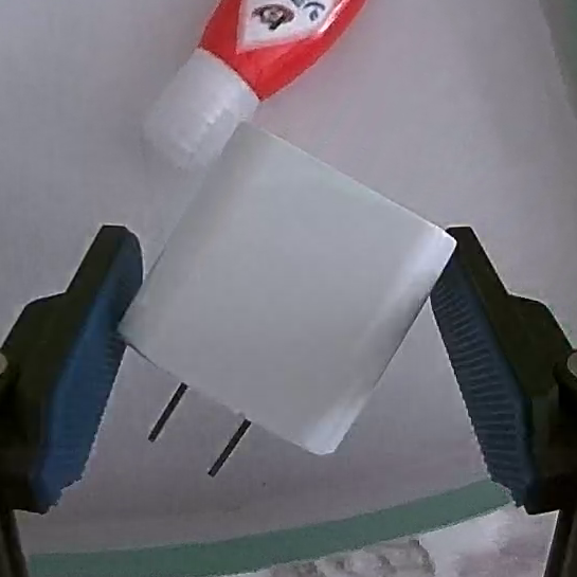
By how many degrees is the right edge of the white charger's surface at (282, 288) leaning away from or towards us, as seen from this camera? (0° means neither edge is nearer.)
7° towards.
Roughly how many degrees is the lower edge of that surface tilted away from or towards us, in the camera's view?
3° away.
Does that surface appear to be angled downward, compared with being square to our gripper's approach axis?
Nope.
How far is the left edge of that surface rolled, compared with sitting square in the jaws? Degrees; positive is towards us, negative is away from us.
-7
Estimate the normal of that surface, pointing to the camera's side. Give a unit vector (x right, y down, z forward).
[-0.11, 0.05, -0.99]
